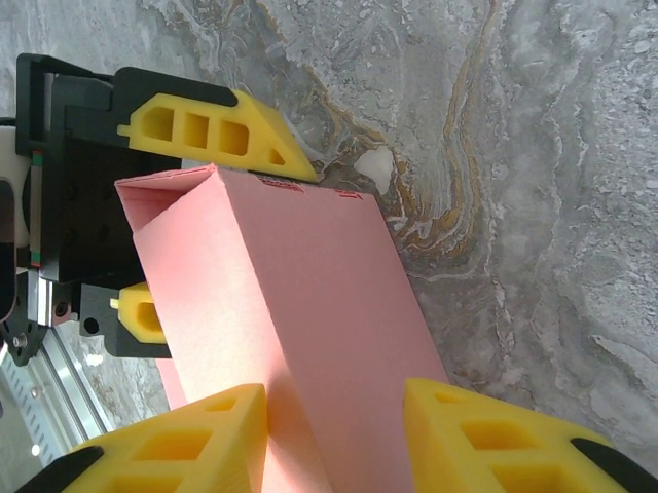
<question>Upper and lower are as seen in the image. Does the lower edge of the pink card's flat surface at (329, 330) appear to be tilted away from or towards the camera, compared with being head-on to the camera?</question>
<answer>towards the camera</answer>
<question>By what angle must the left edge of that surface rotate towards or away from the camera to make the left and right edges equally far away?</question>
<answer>turn it away from the camera by 55°</answer>
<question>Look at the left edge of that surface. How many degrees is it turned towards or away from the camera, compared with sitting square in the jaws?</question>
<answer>towards the camera by 53°</answer>
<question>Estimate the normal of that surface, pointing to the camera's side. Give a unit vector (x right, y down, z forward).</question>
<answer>(0.78, -0.41, -0.47)</answer>
